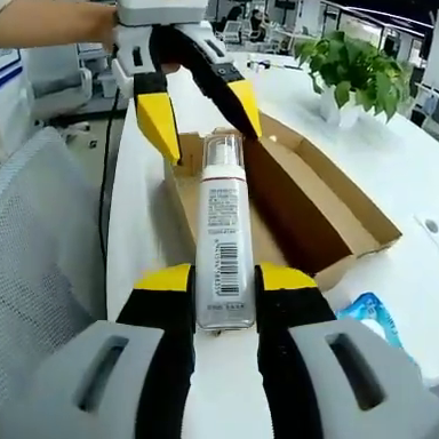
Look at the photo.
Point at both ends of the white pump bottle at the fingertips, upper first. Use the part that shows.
(222, 130) and (227, 331)
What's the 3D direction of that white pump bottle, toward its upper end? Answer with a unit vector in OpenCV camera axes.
[-0.01, -0.86, 0.50]
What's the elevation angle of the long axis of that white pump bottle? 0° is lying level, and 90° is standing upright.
11 degrees.
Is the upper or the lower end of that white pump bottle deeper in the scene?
The upper end.
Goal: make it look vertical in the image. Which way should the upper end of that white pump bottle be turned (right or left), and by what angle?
Turn it 1 degree right.
